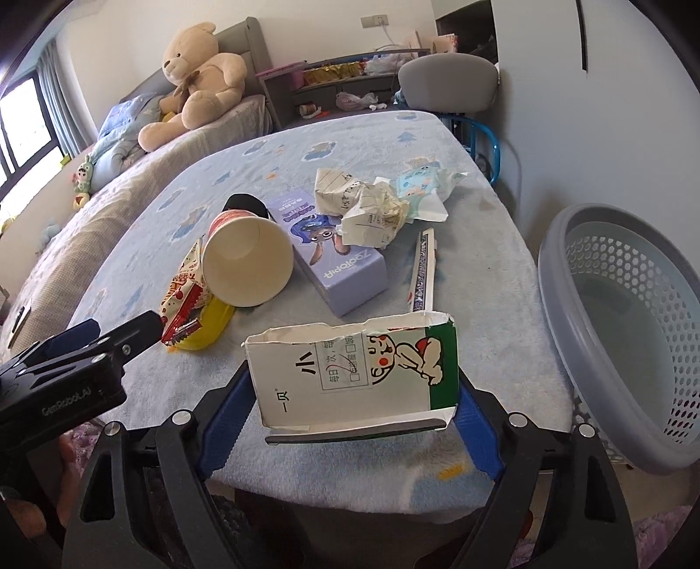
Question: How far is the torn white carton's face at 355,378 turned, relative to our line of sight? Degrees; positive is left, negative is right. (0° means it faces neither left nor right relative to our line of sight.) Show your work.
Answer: Normal (right, down, forward): [-0.05, 0.00, -1.00]
Result: 2

